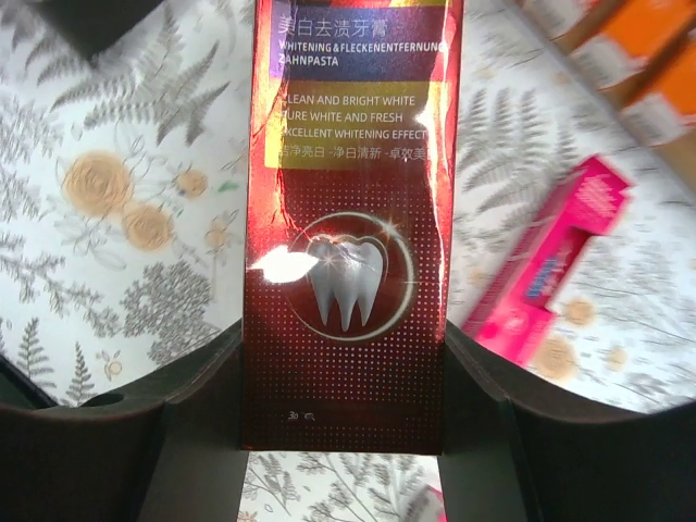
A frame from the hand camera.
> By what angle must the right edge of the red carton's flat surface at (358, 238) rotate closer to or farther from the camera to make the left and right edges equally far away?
Turn it 1 degree closer to the camera.
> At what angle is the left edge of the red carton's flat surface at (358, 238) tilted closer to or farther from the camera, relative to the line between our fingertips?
0 degrees.
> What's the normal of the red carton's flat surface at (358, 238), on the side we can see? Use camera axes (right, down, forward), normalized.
[-0.01, -0.03, -1.00]
